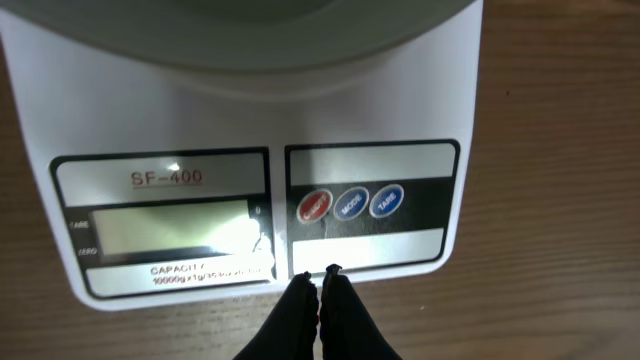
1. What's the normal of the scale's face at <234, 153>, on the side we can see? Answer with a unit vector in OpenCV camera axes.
x=0.19, y=0.31, z=-0.93
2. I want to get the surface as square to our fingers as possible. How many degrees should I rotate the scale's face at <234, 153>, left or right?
Turn it 11° left.
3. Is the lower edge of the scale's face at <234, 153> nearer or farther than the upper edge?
Farther.
